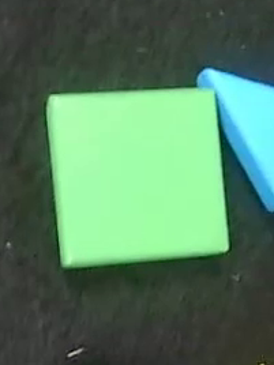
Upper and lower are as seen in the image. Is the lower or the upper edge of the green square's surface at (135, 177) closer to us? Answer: lower
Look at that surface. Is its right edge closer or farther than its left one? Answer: farther
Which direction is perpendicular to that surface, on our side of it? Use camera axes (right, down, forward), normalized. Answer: (0.19, -0.21, -0.96)
